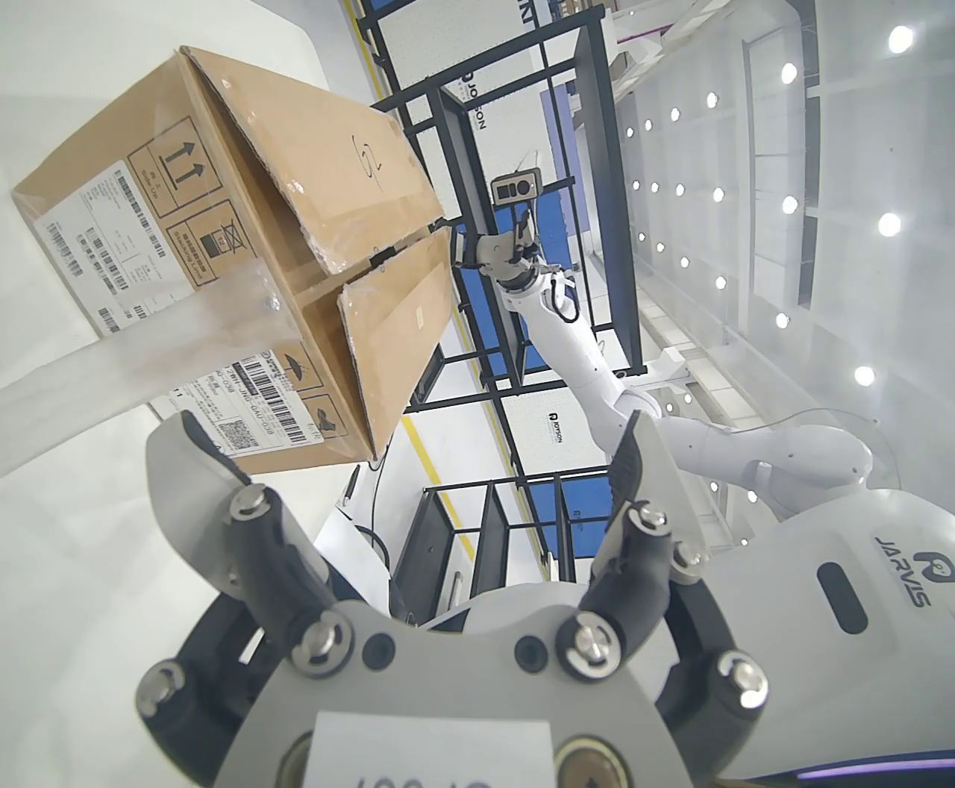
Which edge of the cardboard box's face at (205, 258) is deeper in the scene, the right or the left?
Left.
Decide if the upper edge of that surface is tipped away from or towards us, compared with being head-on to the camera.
Towards.
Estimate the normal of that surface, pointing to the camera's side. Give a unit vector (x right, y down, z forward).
[-0.10, 0.51, -0.86]
